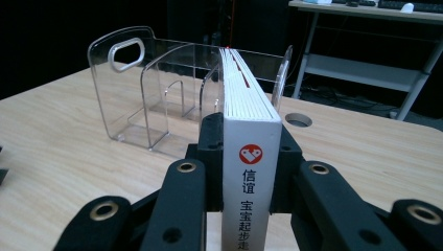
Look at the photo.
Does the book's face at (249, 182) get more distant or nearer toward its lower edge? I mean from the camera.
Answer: more distant
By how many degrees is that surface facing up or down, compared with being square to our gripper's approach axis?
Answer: down by 5 degrees
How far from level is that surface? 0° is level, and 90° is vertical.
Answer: 79 degrees
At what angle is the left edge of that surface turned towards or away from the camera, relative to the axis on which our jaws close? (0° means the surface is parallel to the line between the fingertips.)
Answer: 0 degrees
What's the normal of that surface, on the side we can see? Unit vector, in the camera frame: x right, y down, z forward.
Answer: (0.00, 0.39, -0.92)
